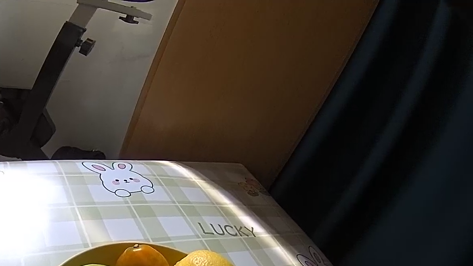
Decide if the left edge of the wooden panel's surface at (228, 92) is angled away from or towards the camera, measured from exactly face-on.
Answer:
Towards the camera.
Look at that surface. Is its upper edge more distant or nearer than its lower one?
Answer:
Nearer.
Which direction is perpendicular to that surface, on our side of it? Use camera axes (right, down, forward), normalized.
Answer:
(0.18, 0.37, -0.91)
